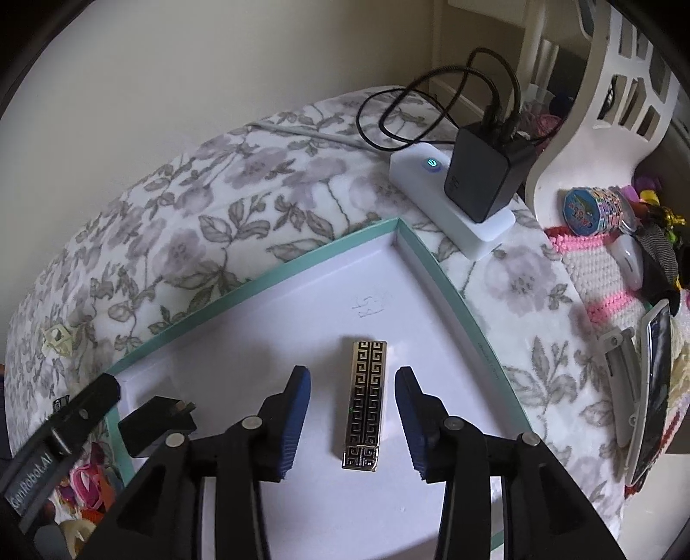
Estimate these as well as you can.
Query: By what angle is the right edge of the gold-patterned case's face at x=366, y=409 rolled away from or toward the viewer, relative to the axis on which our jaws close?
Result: Toward by 6°
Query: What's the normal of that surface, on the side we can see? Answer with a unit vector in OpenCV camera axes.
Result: [-0.12, -0.45, -0.88]
